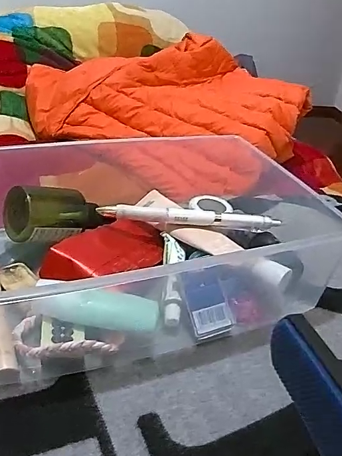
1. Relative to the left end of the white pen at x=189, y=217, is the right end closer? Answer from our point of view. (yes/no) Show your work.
Ends: right x=281, y=225; left x=97, y=210
Axis, left to right (right, down, forward): [0.99, 0.08, 0.09]
Result: No
